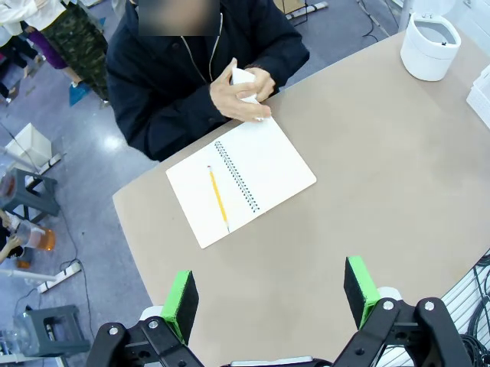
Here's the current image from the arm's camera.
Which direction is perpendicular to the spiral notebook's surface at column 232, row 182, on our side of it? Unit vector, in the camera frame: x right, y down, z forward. [-0.18, -0.31, -0.93]
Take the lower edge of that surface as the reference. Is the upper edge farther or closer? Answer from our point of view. farther
